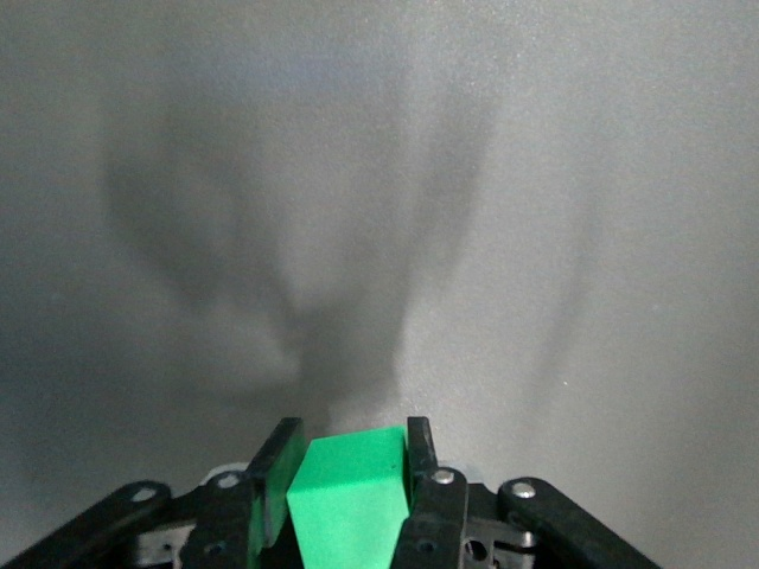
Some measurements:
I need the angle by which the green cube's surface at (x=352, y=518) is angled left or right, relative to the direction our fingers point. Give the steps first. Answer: Normal (right, down, forward): x=-0.05, y=0.14, z=-0.99
Fingers: x=0.01, y=-0.08, z=1.00
Result: Left by 2 degrees.
